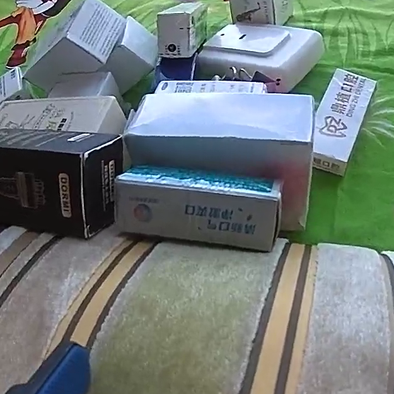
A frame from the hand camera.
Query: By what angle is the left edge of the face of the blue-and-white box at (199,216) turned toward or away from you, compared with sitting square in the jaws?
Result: Away by 5°.
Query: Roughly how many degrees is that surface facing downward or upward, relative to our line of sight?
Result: Down by 13°.
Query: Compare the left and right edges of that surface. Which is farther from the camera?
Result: Left.
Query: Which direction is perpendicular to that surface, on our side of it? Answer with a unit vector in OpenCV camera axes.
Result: [-0.22, 0.16, -0.96]
